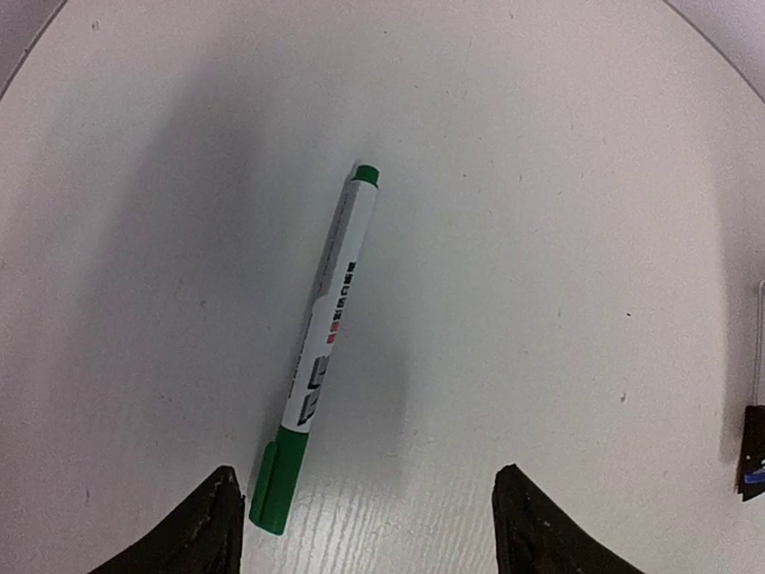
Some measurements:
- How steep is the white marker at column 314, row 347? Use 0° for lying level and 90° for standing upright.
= 1°
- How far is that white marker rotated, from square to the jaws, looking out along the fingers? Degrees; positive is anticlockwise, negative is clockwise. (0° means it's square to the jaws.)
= -19
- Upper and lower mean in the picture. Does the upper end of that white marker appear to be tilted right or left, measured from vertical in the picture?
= Right
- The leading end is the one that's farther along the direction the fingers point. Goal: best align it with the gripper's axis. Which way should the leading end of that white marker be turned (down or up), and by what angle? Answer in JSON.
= {"turn": "down", "degrees": 51}
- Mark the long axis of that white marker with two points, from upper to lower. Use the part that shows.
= column 368, row 164 and column 265, row 532
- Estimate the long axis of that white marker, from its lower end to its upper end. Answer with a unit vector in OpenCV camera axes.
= x=0.25, y=-0.95, z=0.21
